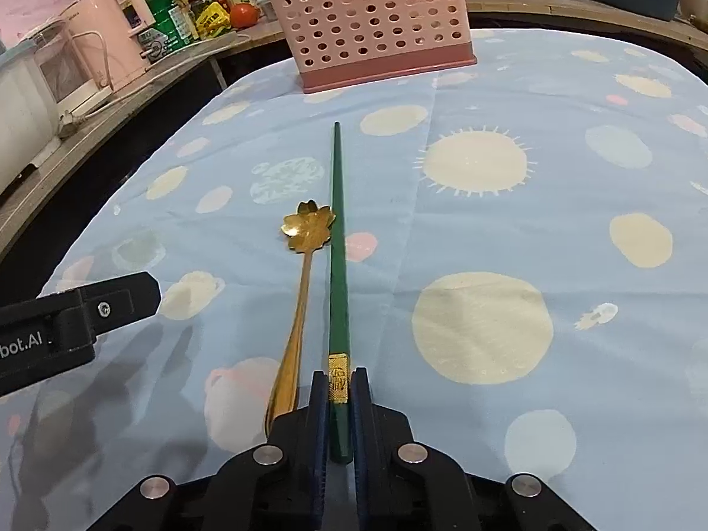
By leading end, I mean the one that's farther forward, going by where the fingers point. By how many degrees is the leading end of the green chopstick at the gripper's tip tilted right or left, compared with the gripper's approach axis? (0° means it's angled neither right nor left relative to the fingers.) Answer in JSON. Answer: {"direction": "left", "degrees": 1}
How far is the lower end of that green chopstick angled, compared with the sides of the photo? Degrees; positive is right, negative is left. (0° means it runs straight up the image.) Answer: 1
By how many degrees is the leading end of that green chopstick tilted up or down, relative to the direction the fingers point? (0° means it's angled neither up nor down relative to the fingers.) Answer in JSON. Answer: {"direction": "up", "degrees": 34}
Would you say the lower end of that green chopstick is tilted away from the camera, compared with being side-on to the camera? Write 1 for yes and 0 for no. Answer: 0
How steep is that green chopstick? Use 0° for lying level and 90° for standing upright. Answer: 1 degree.
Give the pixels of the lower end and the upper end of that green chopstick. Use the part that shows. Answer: (341, 463) and (337, 122)
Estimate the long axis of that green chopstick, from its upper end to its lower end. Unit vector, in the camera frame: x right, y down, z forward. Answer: [0.04, 0.71, -0.71]
